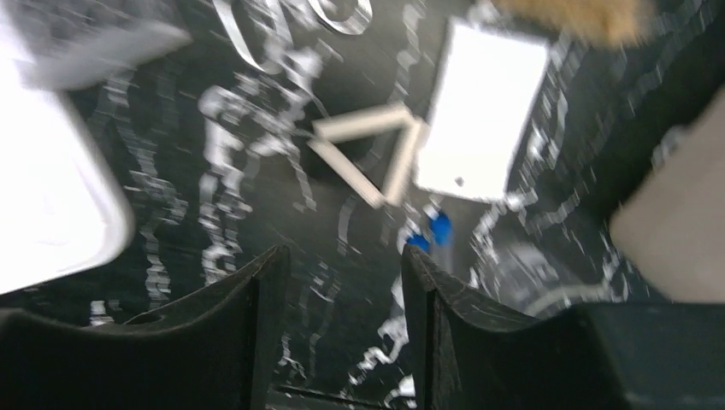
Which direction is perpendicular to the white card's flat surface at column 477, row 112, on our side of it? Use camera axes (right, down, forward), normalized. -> [0.06, 0.32, -0.95]
